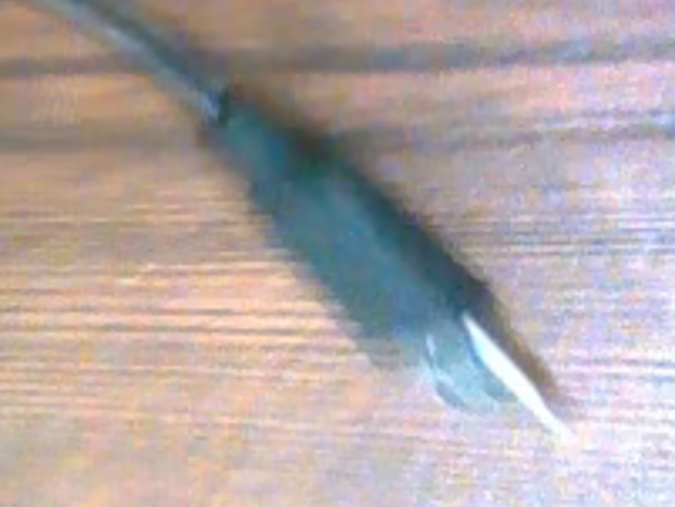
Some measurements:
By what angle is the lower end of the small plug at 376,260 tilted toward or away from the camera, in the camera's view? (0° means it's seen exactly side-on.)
21° away
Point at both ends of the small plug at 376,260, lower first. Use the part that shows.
554,443 and 223,101
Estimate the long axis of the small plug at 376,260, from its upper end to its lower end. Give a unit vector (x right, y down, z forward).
(0.60, 0.73, 0.33)
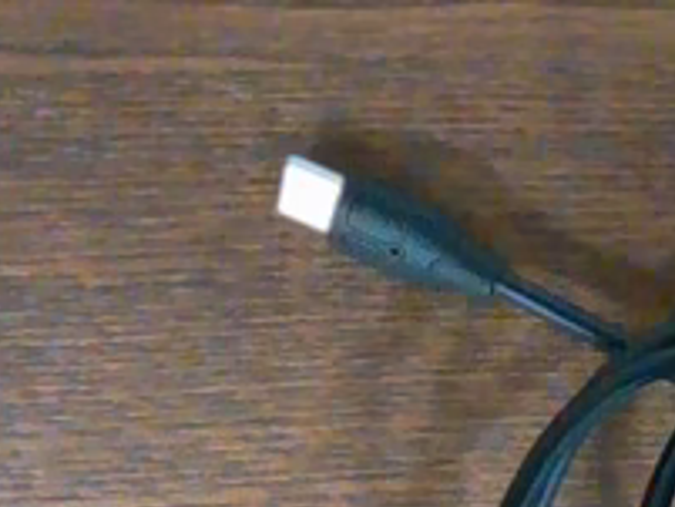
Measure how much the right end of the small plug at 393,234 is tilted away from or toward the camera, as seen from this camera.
3° toward
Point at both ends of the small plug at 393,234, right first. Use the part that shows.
501,285 and 280,180
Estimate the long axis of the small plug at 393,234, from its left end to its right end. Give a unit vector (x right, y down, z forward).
(0.91, 0.40, -0.09)
